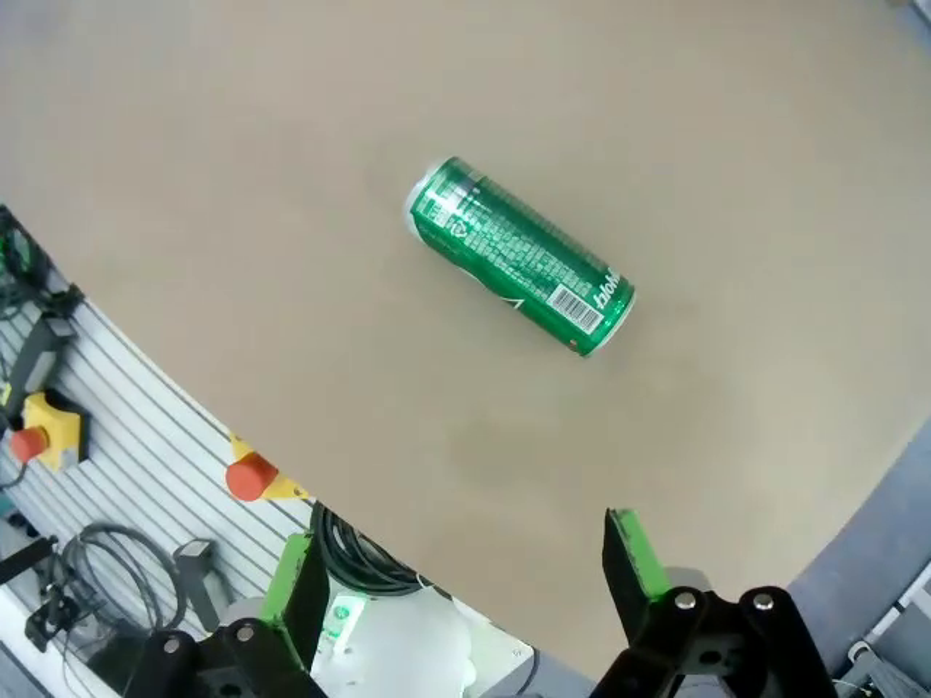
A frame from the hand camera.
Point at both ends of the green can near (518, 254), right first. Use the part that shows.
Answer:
(615, 332) and (419, 180)
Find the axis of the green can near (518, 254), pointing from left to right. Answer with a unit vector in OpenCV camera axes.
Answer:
x=0.79, y=0.61, z=0.04
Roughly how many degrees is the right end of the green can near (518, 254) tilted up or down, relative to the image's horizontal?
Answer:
Down by 38°.
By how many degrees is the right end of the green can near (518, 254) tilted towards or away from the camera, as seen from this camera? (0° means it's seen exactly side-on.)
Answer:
0°.
